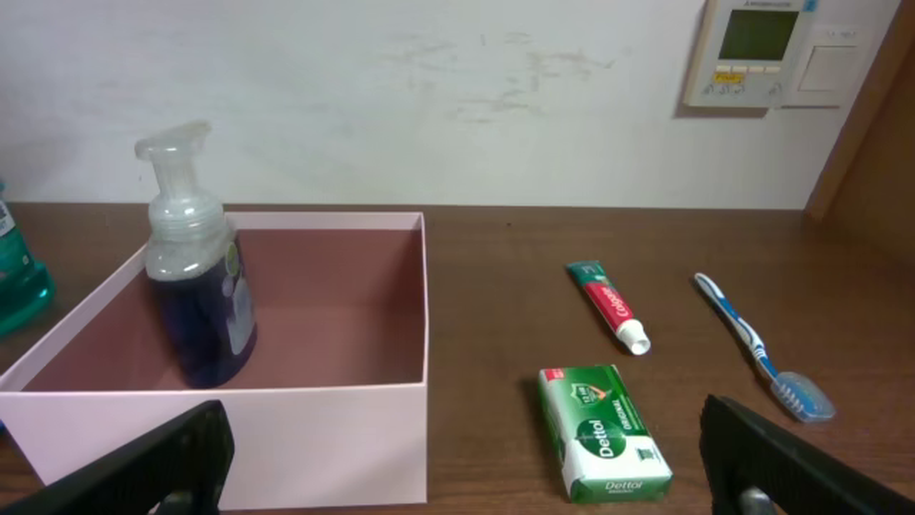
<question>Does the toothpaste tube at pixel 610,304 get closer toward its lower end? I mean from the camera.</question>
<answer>Yep</answer>
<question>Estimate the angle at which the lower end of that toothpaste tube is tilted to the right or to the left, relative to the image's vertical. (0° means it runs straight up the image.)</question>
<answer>35 deg to the right</answer>
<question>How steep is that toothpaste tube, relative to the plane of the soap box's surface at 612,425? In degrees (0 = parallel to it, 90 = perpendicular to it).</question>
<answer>3 deg</answer>
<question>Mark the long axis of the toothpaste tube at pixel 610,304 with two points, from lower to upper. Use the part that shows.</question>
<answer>644,353 and 578,257</answer>
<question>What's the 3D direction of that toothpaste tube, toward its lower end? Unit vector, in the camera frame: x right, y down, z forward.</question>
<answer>(0.09, 0.45, -0.89)</answer>
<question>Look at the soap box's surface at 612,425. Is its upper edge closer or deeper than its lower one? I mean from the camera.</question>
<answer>Deeper</answer>
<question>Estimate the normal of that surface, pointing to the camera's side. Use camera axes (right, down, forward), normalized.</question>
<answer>(0.03, -0.87, -0.50)</answer>
